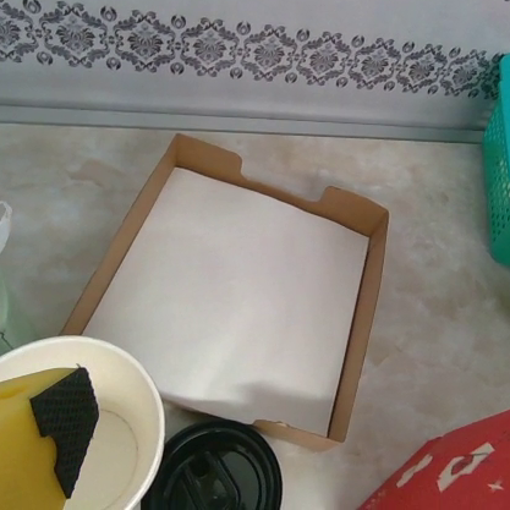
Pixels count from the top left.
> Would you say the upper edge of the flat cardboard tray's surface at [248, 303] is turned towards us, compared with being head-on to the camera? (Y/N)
N
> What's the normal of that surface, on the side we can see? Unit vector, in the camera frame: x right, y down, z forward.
[0.16, -0.43, -0.89]
